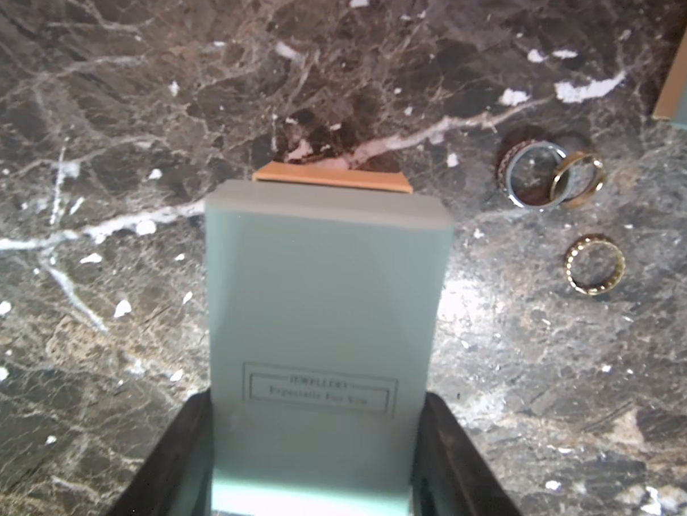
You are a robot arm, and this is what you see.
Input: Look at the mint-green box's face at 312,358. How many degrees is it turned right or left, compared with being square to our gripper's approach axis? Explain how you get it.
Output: Normal (right, down, forward): x=0.01, y=0.40, z=-0.91
Fingers: x=-0.06, y=-0.60, z=0.80
Result: 3° left.
